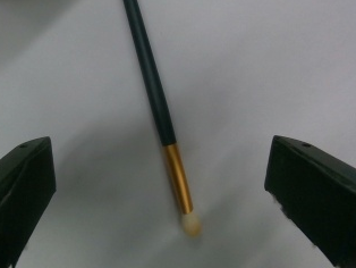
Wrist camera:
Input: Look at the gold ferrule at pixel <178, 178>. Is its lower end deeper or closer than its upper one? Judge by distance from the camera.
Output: deeper
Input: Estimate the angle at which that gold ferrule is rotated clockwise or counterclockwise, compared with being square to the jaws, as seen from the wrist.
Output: 15 degrees counterclockwise
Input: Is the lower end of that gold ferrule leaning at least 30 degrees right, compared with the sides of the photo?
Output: no
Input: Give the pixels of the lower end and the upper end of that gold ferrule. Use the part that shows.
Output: <187, 213> and <170, 144>
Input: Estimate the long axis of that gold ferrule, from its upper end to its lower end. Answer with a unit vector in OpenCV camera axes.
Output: [0.24, 0.96, 0.15]
